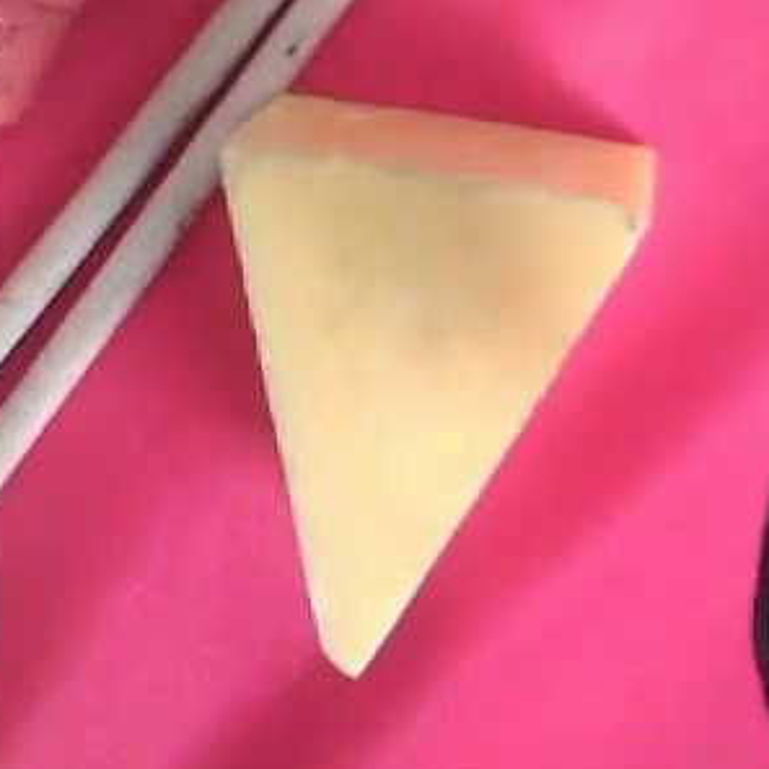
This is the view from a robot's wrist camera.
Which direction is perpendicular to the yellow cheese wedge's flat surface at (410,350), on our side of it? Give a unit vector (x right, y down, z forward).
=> x=-0.10, y=0.33, z=-0.94
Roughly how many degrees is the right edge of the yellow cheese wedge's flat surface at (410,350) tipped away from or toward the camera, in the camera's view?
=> Toward the camera by 5 degrees.
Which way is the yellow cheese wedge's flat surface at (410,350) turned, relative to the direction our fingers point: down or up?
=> Up.
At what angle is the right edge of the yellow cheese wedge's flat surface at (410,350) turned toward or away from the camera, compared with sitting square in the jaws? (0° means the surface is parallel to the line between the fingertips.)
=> Toward the camera by 7 degrees.
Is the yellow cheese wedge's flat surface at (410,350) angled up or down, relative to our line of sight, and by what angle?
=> Down by 18 degrees.
